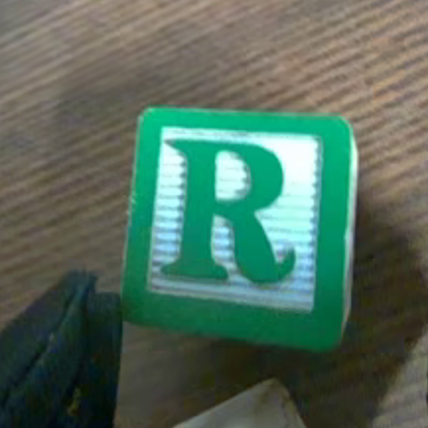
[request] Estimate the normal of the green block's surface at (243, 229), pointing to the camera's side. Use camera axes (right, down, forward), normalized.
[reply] (-0.26, -0.01, -0.97)
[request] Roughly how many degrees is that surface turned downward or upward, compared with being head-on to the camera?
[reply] 1° down
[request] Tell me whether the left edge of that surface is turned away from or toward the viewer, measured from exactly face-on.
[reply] away
